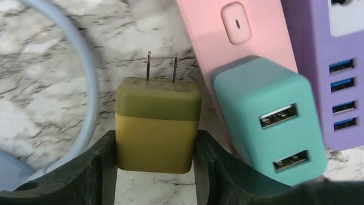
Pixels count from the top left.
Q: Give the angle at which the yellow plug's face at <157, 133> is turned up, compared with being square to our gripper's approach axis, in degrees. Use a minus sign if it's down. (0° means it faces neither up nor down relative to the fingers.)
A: 31
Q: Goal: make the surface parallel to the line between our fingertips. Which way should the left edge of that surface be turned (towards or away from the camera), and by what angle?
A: Turn it 1 degree towards the camera.
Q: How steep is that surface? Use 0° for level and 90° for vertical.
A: 2 degrees.
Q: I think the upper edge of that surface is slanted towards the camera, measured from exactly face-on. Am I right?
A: Yes.
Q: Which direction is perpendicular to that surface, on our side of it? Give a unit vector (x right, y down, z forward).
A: [0.04, 0.33, -0.94]
